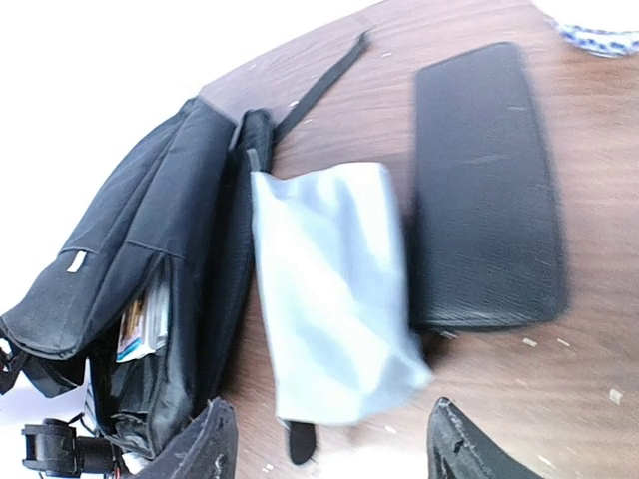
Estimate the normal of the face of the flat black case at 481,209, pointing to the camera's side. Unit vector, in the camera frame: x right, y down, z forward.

x=-0.66, y=-0.31, z=-0.68

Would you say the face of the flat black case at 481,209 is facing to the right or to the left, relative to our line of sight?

left

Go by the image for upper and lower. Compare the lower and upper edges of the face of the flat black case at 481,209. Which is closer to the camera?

lower

